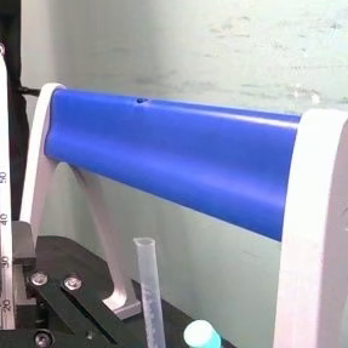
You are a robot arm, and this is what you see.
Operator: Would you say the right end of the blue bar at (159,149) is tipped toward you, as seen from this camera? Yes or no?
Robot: yes
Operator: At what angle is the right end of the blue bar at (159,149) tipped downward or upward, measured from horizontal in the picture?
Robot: 17 deg downward
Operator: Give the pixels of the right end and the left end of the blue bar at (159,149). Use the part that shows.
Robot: (293,189) and (48,116)
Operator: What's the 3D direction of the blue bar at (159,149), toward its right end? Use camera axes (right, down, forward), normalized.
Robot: x=0.68, y=0.23, z=-0.70
